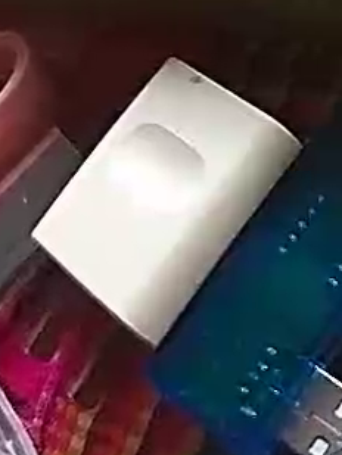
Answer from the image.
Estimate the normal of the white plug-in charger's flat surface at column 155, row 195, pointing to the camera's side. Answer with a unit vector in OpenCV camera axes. (-0.47, -0.42, -0.77)
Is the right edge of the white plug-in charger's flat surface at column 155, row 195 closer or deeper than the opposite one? Closer
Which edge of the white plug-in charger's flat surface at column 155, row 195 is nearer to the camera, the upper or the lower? The lower edge
